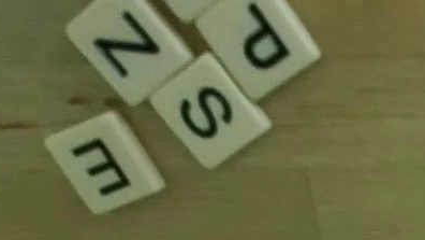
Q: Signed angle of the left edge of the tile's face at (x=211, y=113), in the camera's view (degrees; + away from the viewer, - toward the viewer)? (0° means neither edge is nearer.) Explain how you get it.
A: Normal (right, down, forward): [-0.41, 0.22, -0.88]
Result: 25
